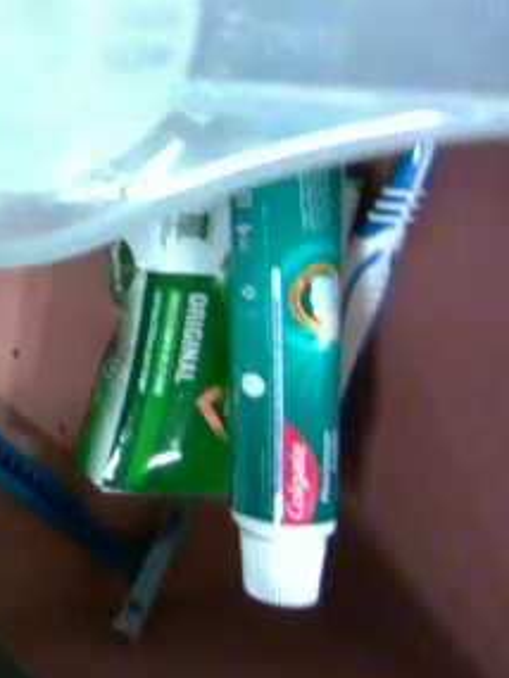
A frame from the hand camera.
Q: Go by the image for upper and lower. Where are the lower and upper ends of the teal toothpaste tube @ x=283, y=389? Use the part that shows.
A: x=281, y=606 and x=284, y=175
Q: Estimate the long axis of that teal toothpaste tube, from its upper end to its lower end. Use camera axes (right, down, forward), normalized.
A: (0.00, 0.99, 0.11)
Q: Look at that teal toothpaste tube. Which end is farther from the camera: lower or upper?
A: lower
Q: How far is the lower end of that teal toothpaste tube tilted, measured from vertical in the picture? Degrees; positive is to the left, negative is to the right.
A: 0
